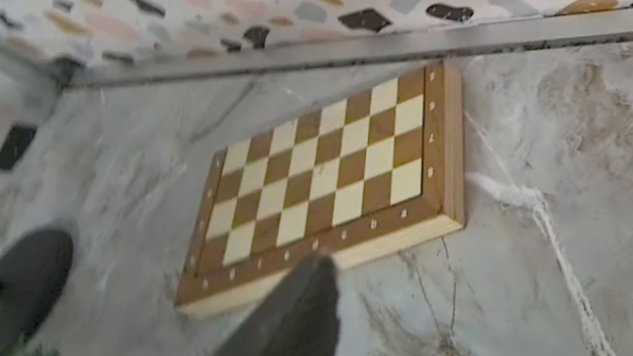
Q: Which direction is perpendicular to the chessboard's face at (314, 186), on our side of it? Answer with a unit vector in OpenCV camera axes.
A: (-0.65, -0.38, -0.66)
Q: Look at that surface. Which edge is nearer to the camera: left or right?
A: the right edge
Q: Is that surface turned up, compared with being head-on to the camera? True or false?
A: true
